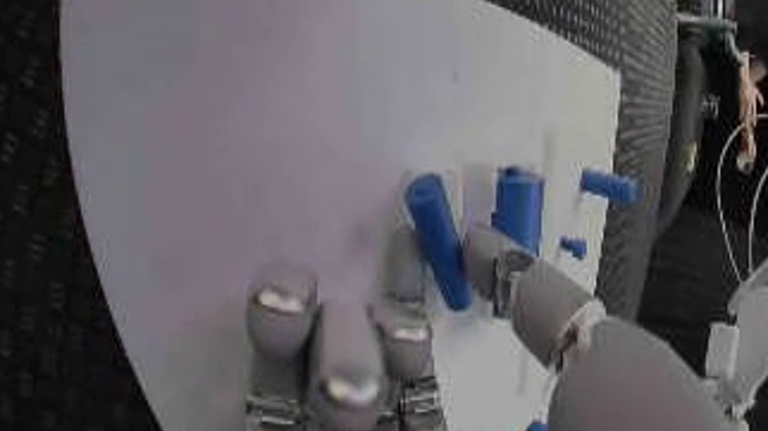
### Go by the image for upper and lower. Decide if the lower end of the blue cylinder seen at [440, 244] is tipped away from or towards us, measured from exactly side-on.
Away from us.

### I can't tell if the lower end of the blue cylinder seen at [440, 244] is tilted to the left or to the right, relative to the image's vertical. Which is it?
To the right.

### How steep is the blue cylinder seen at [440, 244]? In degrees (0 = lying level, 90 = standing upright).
2°.

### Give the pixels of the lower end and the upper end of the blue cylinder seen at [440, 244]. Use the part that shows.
[462, 310] and [417, 177]

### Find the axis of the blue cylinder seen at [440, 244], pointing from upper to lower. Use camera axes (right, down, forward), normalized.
(0.42, 0.77, 0.47)

